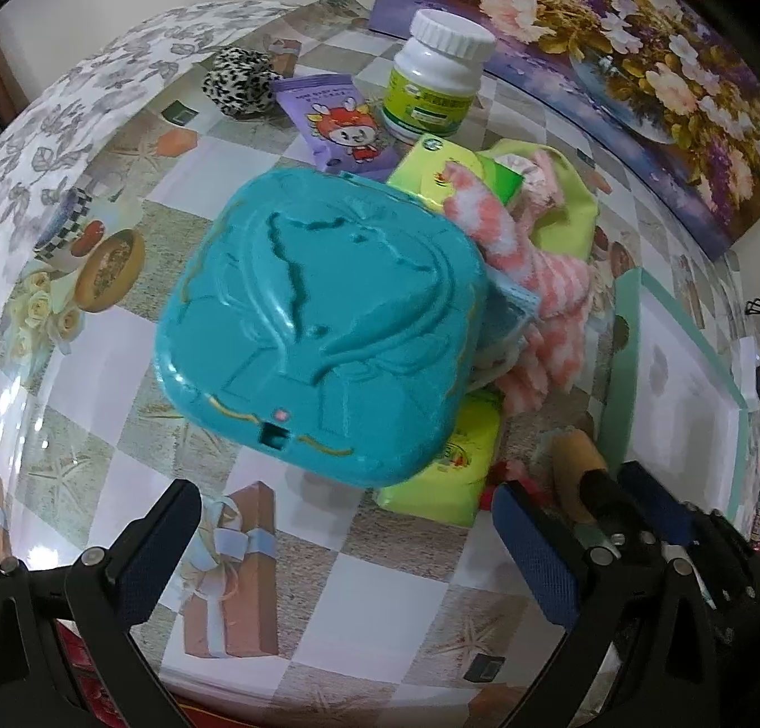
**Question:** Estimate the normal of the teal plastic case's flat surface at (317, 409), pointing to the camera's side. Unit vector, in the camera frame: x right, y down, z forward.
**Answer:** x=0.21, y=-0.17, z=-0.96

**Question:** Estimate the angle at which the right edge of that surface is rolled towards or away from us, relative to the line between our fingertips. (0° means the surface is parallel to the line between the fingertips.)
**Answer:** 6° away from us

